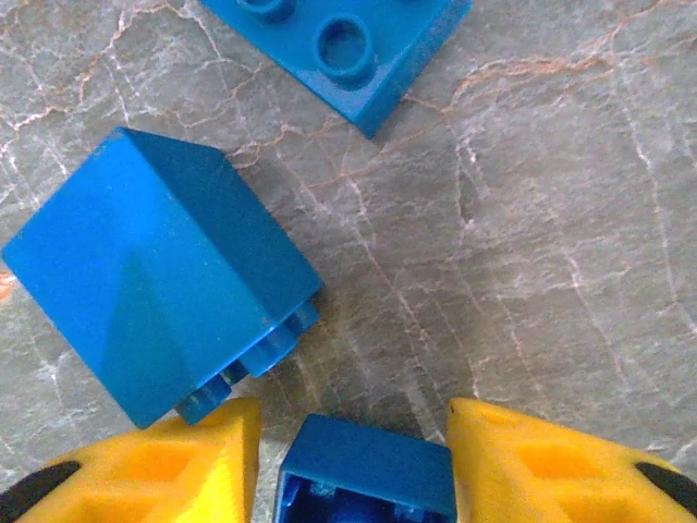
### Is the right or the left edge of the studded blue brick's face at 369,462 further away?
right

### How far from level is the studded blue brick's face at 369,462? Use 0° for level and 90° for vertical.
81°

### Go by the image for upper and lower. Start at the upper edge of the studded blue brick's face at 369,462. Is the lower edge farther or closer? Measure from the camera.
closer

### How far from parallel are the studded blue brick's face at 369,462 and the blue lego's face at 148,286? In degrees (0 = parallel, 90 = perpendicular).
82°

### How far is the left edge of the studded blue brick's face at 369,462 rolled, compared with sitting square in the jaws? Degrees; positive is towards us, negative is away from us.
6

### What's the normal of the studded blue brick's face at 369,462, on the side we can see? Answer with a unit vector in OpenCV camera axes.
[0.10, -0.94, -0.32]

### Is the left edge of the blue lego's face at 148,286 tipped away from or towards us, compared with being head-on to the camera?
away

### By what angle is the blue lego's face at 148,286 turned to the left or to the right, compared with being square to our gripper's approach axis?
10° left

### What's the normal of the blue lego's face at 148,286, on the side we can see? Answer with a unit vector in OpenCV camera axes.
[-0.18, 0.15, -0.97]

